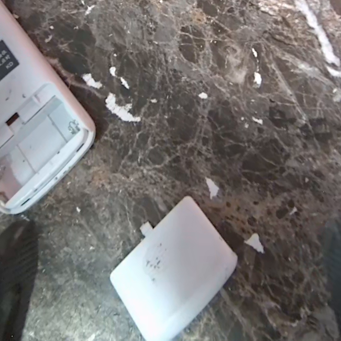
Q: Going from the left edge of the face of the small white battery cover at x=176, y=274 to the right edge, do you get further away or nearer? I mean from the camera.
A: nearer
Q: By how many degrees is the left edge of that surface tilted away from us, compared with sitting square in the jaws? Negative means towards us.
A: 9
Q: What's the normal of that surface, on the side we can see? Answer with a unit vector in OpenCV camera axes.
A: (-0.17, -0.07, -0.98)
